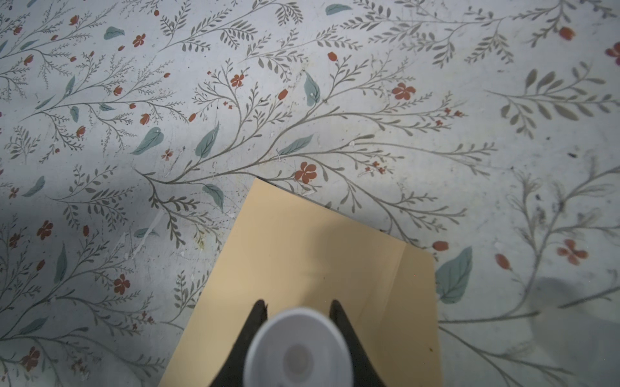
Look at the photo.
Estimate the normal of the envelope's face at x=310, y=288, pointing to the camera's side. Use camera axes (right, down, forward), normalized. (-0.16, -0.25, -0.95)
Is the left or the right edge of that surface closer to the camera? right
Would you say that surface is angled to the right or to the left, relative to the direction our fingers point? left
